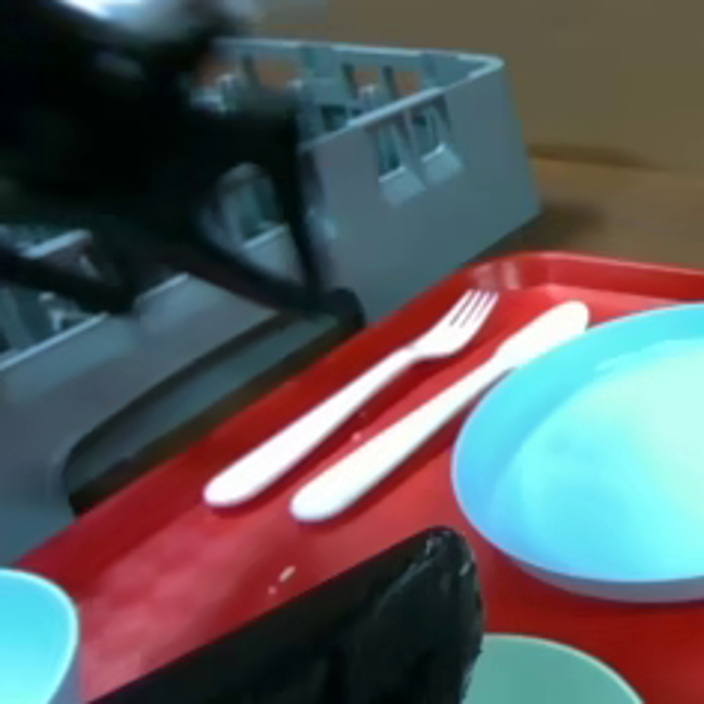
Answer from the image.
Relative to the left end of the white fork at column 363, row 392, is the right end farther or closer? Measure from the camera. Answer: Farther
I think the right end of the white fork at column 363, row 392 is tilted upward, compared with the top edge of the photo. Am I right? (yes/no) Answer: Yes
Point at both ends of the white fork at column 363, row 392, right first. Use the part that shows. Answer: column 496, row 296 and column 207, row 503
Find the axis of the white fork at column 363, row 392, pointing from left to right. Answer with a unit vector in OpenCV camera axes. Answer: (0.67, -0.50, 0.55)
